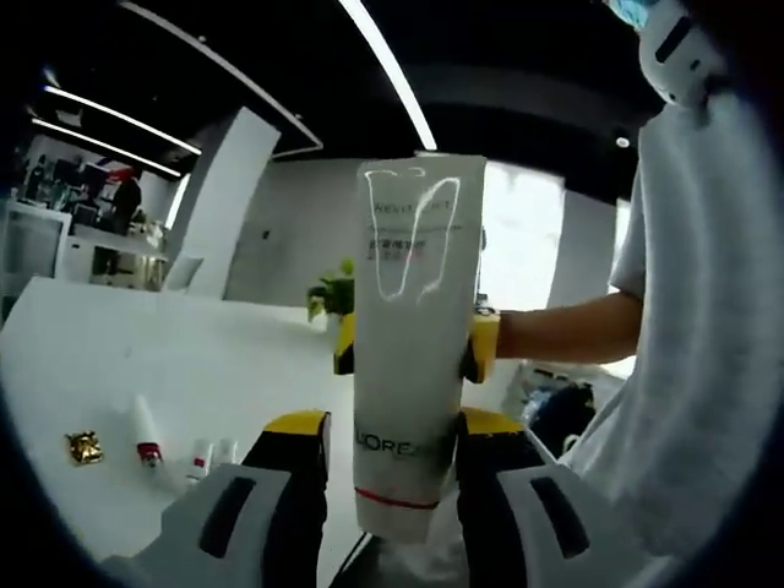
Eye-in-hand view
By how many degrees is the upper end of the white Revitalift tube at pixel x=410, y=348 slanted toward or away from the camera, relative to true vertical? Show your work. Ends: upper x=423, y=151; lower x=390, y=540
Axis, lower to upper (right, down, forward): x=0.08, y=-0.99, z=0.07
Up: x=0.28, y=-0.96, z=-0.02
Result: Away by 3°
